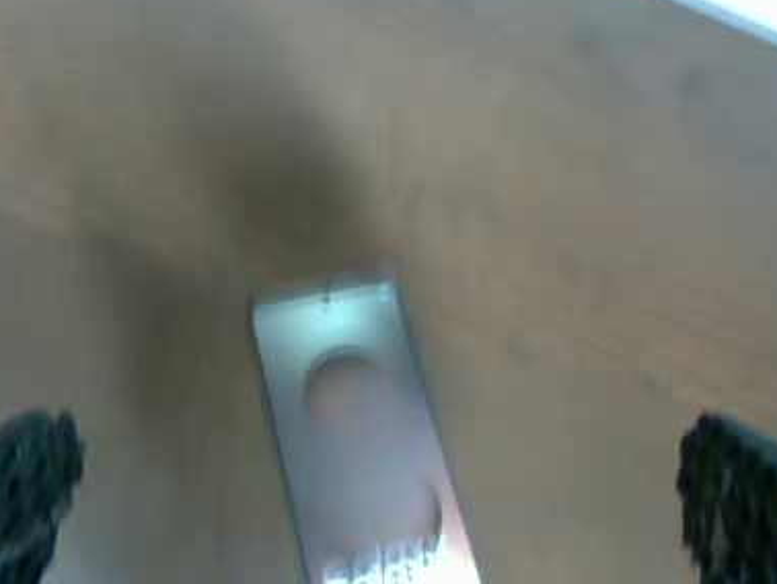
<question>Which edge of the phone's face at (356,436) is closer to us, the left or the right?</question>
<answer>The left edge.</answer>
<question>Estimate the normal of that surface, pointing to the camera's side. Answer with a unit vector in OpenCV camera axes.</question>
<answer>[0.30, -0.30, -0.91]</answer>
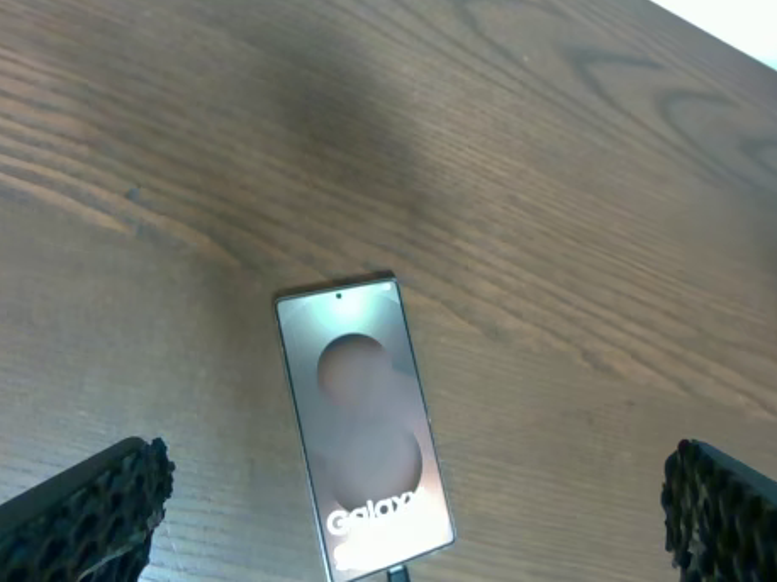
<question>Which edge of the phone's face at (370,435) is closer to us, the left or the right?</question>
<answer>The left edge.</answer>
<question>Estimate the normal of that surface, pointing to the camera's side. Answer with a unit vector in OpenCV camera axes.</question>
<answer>[0.28, -0.16, -0.95]</answer>
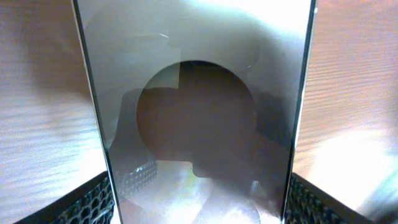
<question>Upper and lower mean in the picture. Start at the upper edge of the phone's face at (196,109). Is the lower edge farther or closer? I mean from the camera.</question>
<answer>Farther.</answer>
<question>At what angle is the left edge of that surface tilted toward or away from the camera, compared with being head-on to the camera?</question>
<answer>2 deg away from the camera.</answer>
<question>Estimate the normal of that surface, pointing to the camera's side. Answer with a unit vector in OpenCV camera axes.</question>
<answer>[-0.02, 0.33, -0.94]</answer>
